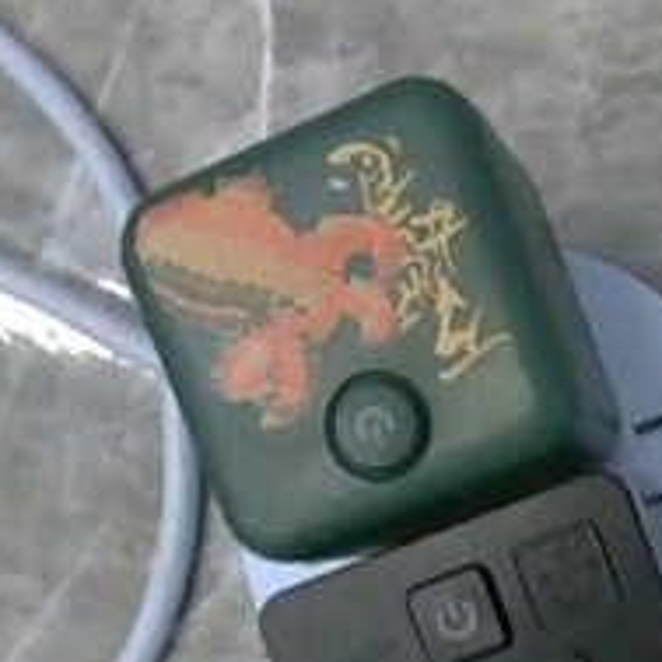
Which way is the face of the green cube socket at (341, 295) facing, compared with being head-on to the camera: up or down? up
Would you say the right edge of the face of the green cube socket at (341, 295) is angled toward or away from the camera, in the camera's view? toward the camera
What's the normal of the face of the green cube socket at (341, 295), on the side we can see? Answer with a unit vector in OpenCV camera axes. (-0.31, -0.13, -0.94)
